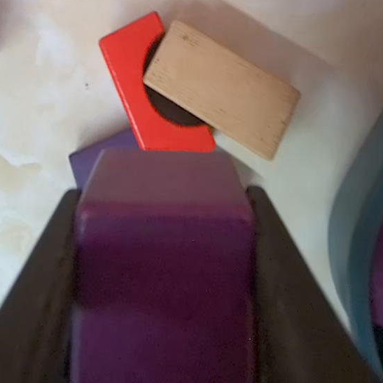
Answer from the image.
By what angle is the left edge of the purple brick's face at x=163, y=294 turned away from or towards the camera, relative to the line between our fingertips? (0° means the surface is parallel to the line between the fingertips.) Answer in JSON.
{"direction": "away", "degrees": 1}
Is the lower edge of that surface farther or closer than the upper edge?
Farther
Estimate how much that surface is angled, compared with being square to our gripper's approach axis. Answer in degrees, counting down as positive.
-29
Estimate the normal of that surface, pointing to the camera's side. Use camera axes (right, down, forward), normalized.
[0.04, 0.40, -0.92]
